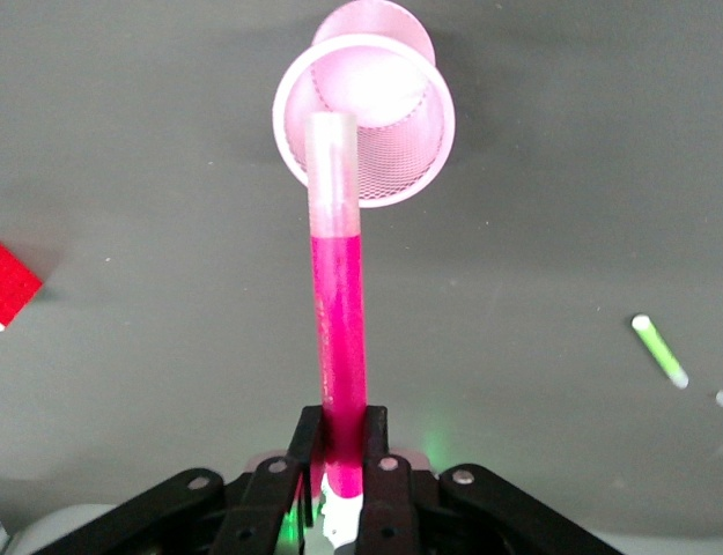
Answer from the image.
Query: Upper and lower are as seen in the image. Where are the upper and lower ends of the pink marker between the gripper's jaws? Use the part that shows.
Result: <328, 112> and <348, 497>
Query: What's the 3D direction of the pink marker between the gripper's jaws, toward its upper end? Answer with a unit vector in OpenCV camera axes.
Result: [-0.04, -0.97, -0.23]
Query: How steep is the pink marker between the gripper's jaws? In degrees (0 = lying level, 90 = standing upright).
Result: 28 deg
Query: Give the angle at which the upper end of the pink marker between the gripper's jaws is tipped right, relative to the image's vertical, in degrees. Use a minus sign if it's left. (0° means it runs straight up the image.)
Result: -3
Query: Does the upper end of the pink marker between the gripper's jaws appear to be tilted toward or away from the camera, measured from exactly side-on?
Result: toward the camera
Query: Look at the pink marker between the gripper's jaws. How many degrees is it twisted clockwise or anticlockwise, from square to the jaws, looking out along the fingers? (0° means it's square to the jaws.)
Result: anticlockwise by 1 deg
